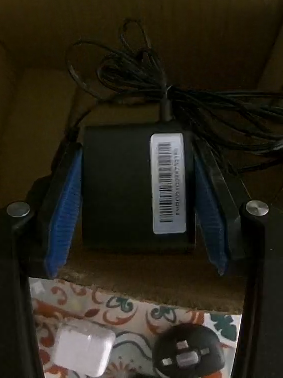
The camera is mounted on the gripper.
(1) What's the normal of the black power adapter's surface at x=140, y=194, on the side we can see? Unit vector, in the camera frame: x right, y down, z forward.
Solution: (-0.07, 0.00, -1.00)
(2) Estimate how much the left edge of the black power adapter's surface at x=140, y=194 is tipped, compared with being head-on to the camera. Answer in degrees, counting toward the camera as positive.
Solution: -4
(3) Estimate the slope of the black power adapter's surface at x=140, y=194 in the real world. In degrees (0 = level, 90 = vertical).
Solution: 6°
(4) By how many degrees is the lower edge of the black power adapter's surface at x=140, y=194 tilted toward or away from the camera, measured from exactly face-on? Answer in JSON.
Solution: {"direction": "away", "degrees": 1}
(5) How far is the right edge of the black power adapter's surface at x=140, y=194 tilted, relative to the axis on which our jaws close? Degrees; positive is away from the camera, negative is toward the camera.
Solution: -5
